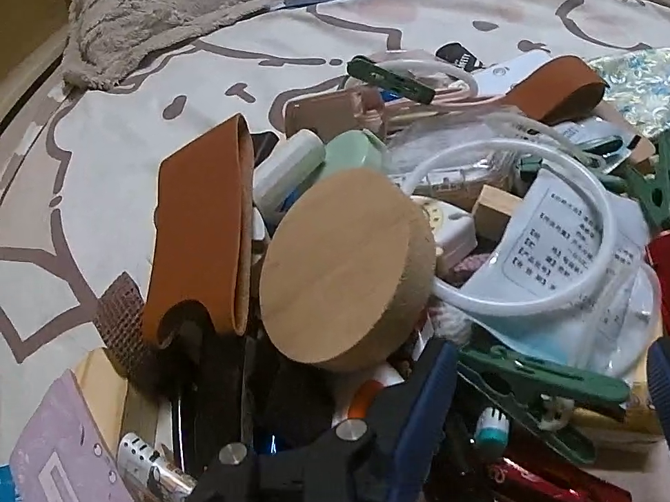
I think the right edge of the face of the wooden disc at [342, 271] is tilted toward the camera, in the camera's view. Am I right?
Yes.
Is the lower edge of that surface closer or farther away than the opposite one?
Closer.
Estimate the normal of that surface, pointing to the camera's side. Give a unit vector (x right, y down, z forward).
(-0.63, -0.37, -0.68)
